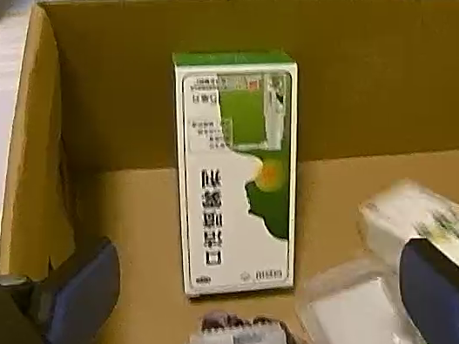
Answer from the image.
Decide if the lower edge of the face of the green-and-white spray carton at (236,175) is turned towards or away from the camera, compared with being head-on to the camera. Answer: Away.
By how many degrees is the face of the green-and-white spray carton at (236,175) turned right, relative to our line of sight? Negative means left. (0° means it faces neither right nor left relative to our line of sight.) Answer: 10
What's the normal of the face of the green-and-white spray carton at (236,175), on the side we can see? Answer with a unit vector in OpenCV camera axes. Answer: x=0.15, y=0.33, z=-0.93
